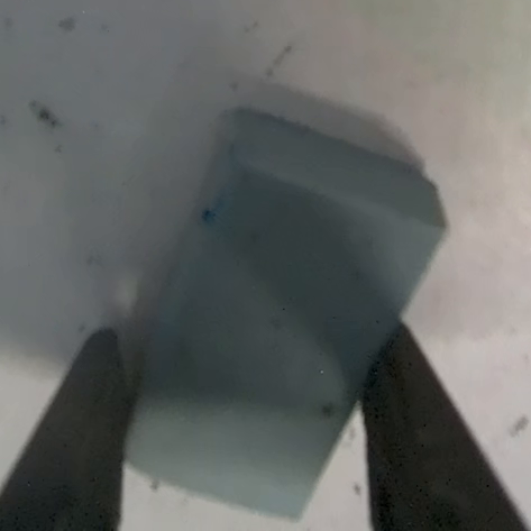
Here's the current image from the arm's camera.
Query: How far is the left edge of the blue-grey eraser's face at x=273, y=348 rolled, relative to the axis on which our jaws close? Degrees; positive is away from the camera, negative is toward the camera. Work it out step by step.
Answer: Normal (right, down, forward): x=0.00, y=0.66, z=-0.75
Line between the fingertips: x=1.00, y=-0.01, z=0.02
Result: 2
